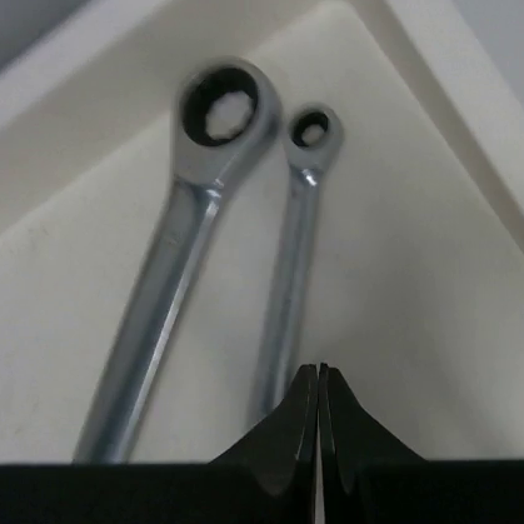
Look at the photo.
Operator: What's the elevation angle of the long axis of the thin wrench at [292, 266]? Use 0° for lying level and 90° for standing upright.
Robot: 1°.
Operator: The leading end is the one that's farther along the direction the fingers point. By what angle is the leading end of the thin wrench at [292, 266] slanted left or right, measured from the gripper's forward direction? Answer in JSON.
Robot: {"direction": "right", "degrees": 11}
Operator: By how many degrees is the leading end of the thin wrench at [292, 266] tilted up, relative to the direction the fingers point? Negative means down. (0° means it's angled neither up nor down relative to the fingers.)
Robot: 37
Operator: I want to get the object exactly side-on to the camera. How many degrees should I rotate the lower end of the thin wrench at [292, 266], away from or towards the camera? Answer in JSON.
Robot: {"turn": "away", "degrees": 9}
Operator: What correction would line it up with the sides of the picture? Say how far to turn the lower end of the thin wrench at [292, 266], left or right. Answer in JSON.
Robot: {"turn": "right", "degrees": 9}
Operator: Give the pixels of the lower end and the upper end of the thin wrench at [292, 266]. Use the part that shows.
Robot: [267, 422] and [319, 104]
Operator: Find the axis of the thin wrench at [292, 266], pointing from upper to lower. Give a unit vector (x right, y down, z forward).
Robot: (-0.17, 0.98, -0.14)
